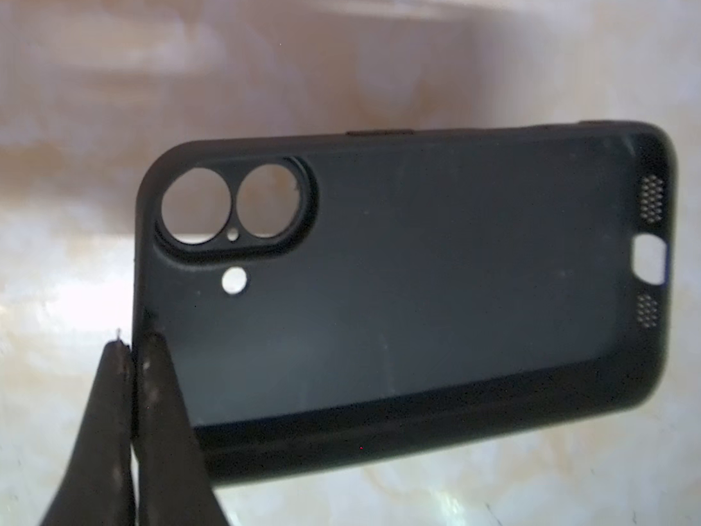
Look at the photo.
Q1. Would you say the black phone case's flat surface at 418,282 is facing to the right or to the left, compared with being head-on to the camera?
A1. right

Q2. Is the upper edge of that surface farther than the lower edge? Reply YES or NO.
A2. NO

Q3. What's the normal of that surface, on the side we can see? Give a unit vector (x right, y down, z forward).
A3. [0.60, 0.35, -0.72]

